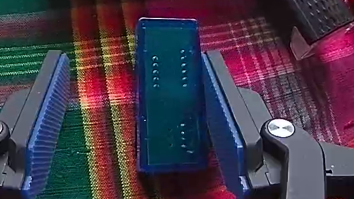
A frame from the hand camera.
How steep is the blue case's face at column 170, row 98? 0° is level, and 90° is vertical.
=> 7 deg
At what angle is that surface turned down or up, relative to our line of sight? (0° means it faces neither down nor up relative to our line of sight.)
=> 8 deg up
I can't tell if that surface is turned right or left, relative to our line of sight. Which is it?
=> Right
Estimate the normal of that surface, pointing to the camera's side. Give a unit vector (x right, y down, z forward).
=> (0.19, -0.14, -0.97)
